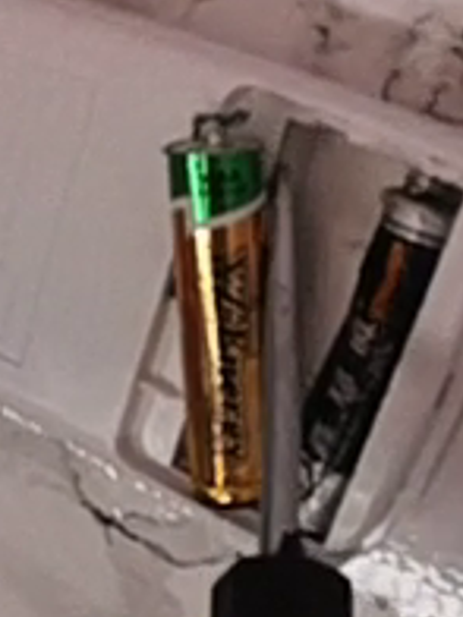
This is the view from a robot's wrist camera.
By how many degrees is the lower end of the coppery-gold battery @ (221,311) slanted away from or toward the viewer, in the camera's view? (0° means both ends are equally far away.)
away from the viewer by 7°
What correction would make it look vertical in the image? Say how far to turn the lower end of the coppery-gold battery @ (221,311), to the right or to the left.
0°
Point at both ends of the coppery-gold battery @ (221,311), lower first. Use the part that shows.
(223,508) and (220,114)
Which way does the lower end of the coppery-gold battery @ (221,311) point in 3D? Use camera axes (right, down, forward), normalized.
[0.01, 0.99, 0.12]
